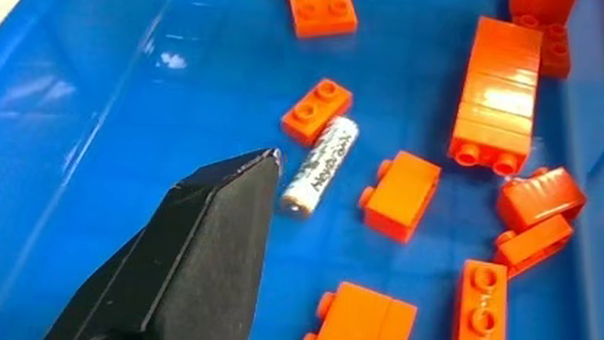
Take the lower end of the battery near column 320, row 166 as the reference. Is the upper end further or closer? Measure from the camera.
Further.
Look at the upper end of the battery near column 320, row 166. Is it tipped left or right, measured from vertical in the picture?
Right.
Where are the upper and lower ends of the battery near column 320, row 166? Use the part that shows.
column 349, row 118 and column 289, row 215
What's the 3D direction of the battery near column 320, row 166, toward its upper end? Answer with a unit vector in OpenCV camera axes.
x=0.46, y=-0.72, z=0.52
